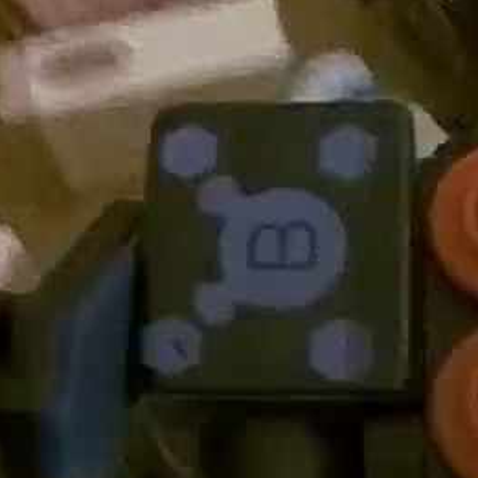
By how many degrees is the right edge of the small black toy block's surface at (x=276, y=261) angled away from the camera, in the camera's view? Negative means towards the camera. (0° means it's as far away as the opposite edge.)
-6
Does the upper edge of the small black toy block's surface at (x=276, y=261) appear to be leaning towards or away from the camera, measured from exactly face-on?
away from the camera
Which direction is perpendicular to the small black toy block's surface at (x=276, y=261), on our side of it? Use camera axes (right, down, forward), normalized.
(-0.12, -0.37, -0.92)
